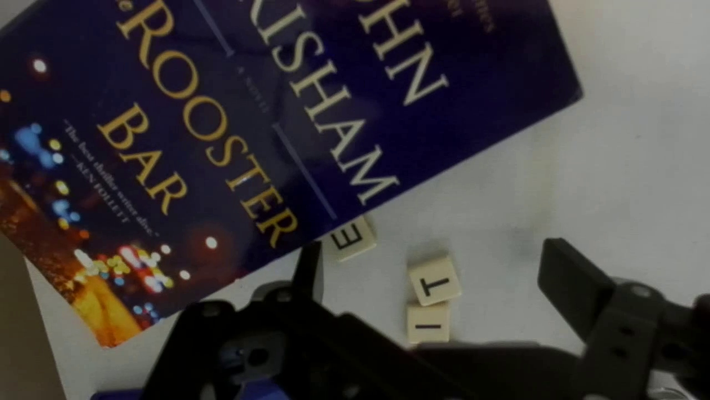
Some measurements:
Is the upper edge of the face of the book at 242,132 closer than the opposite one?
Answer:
Yes
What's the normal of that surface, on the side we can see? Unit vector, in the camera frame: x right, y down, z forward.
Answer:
x=-0.06, y=0.32, z=-0.94
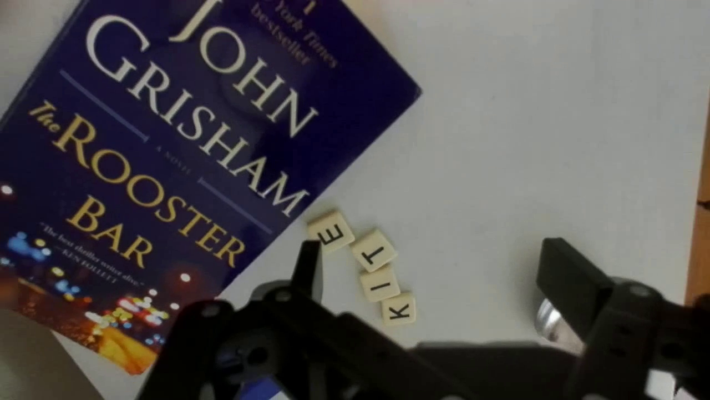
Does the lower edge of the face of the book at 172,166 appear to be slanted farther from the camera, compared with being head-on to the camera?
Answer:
Yes
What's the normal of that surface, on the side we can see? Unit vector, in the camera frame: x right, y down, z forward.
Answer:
x=0.05, y=0.41, z=-0.91
